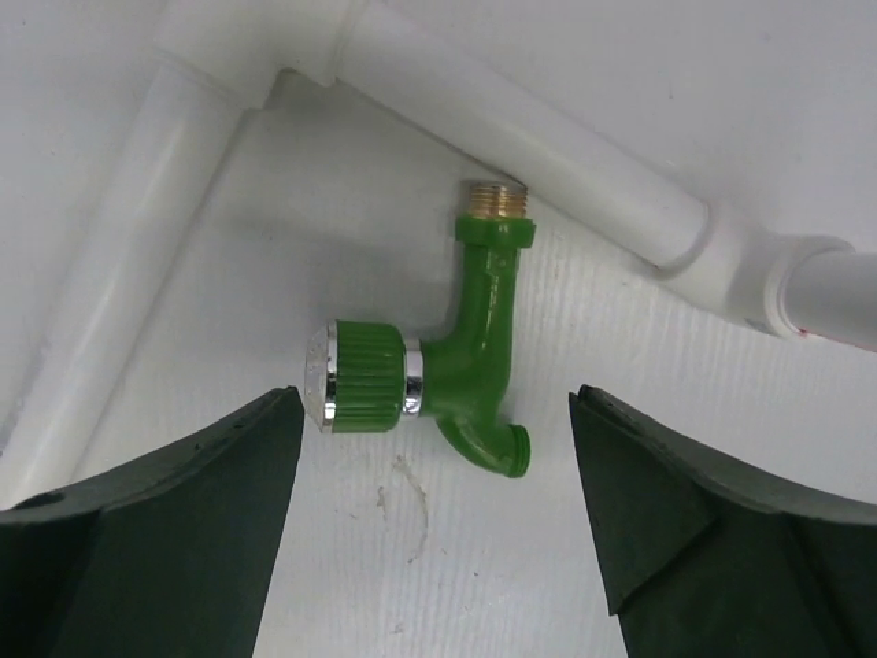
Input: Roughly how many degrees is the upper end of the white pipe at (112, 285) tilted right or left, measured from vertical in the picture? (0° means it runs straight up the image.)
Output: 22 degrees right
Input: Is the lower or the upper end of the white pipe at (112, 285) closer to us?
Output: upper
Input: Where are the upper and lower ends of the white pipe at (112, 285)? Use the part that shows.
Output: (195, 80) and (22, 509)
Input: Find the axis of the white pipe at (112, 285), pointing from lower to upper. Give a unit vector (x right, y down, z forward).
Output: x=0.49, y=-0.85, z=-0.22
